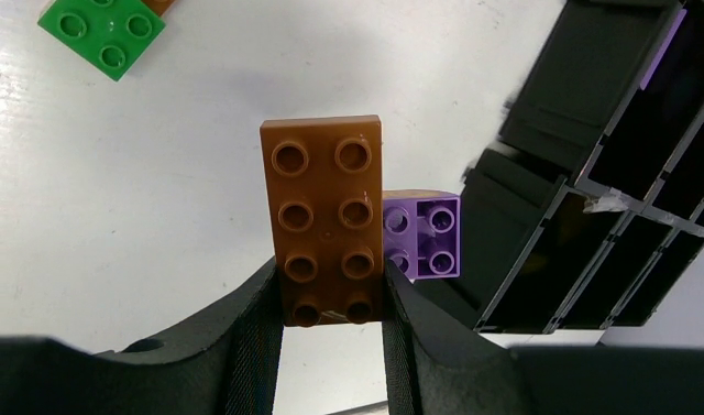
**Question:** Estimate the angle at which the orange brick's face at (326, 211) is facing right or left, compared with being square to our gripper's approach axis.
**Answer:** 5° right

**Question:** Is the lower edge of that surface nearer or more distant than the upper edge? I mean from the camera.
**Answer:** more distant

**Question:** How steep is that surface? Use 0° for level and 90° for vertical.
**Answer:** 27°

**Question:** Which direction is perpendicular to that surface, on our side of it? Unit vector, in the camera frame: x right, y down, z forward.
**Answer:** [0.06, 0.36, -0.93]

